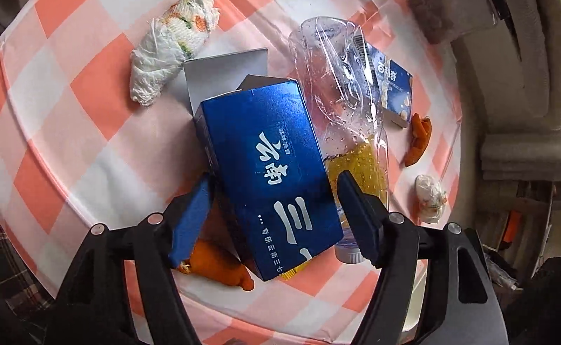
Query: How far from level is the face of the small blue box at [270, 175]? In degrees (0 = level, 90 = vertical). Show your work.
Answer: Normal (right, down, forward): x=0.32, y=0.06, z=-0.95
Up: x=0.39, y=0.15, z=-0.91
Result: 7°
